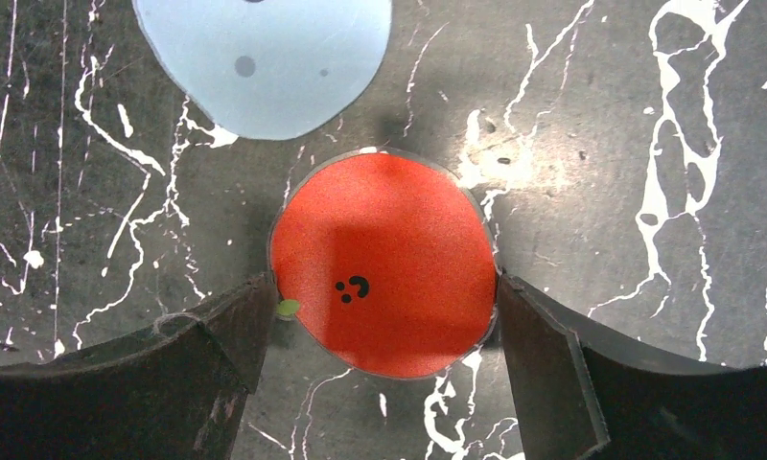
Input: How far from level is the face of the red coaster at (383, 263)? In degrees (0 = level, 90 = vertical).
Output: 1 degree
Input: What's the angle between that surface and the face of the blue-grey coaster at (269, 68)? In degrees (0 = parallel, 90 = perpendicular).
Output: 1 degree
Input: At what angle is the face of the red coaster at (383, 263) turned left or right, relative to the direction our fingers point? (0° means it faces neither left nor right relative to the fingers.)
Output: Left by 4 degrees
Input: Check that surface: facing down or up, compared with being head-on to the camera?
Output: Down
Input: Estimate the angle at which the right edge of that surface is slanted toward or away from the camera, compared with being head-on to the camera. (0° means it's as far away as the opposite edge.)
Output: Toward by 5 degrees
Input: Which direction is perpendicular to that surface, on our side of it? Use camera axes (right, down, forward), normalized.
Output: x=-0.09, y=0.20, z=-0.97
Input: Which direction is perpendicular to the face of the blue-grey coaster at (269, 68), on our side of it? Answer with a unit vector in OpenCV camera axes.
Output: x=-0.07, y=0.19, z=-0.98
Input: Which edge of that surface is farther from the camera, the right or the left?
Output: Left
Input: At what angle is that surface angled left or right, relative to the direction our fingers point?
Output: Left by 2 degrees
